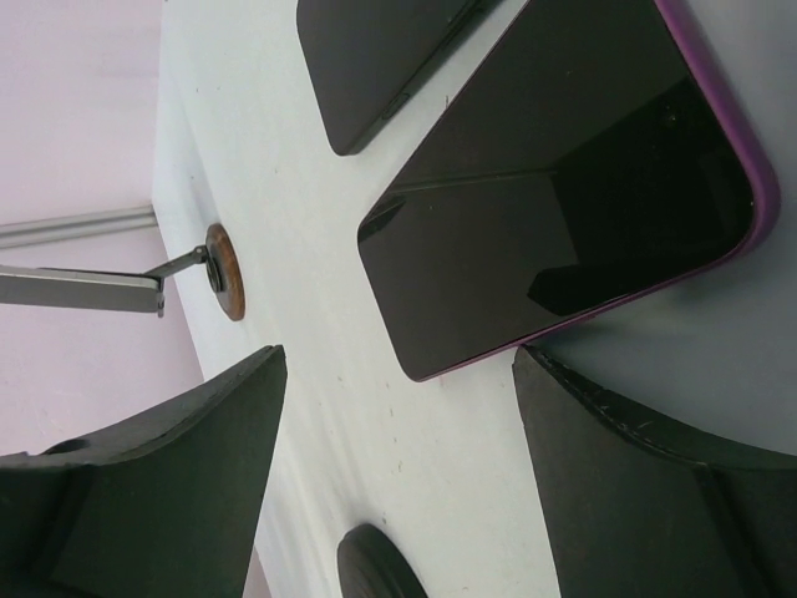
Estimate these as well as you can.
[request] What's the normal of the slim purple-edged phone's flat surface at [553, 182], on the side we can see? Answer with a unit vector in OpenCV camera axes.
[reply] x=-0.85, y=0.23, z=-0.48
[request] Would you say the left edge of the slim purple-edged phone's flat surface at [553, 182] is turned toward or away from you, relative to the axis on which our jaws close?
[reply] away
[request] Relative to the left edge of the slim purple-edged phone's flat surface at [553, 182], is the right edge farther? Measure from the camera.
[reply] nope
